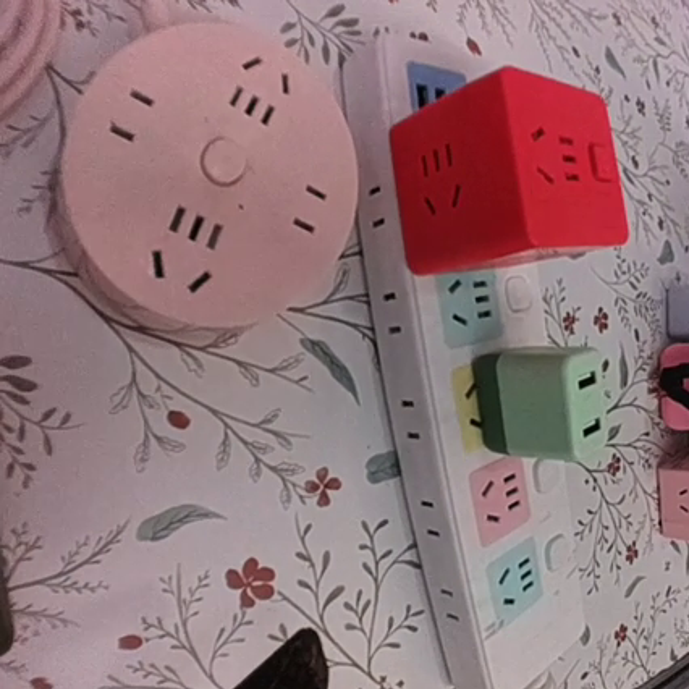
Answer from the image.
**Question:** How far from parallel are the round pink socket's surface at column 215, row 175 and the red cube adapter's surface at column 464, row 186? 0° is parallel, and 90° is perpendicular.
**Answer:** 89 deg.

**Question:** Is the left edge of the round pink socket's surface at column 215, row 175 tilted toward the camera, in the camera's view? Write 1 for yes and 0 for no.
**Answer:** 1

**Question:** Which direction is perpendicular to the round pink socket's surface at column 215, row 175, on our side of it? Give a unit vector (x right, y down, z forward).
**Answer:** (0.53, -0.05, -0.85)

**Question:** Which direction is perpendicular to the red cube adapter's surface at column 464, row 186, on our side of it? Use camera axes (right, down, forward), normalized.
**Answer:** (-0.84, 0.18, -0.51)

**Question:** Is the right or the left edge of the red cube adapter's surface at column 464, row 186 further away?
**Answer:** The left edge.

